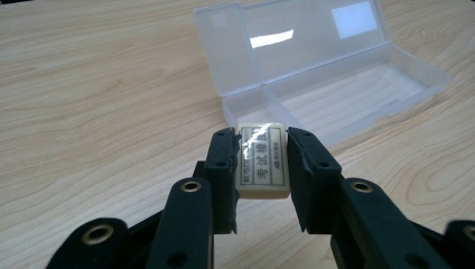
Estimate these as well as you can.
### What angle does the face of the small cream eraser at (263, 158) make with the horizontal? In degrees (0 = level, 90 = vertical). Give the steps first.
Normal (right, down, forward): (-0.01, -0.54, -0.84)
Up: (0.03, -0.63, -0.78)
Result: 7°.

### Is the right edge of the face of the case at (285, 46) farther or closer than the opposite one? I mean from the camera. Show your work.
Normal (right, down, forward): (0.36, -0.01, -0.93)
Result: Farther.

